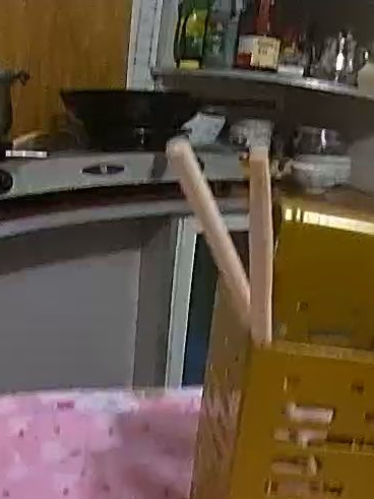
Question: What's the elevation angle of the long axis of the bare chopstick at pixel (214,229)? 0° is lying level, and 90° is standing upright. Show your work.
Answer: Ends: upper (173,138); lower (252,322)
Axis, lower to upper (right, down, forward): [-0.35, -0.78, -0.53]
Up: [0.09, -0.97, -0.24]
Result: 58°.

